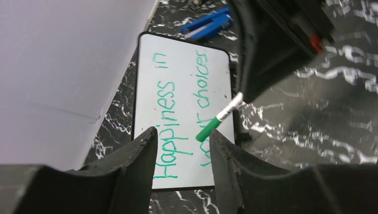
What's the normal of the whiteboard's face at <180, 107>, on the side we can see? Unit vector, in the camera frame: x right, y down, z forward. (0.38, -0.25, -0.89)
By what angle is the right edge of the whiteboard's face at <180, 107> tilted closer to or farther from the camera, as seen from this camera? Farther by 21°.
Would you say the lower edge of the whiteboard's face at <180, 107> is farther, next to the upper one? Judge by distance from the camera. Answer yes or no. No.
